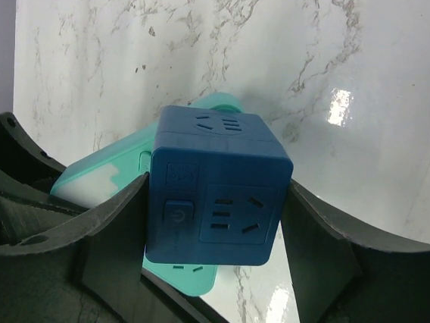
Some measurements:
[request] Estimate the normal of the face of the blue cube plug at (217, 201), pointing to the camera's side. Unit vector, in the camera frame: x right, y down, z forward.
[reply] [0.09, 0.43, -0.90]
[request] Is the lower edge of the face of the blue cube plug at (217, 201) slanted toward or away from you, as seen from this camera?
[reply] Away.
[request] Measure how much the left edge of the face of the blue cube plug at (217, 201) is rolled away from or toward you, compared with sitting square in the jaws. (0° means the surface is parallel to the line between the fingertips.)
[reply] Toward by 6°.
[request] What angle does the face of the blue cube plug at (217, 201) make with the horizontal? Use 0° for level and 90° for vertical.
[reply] 47°.
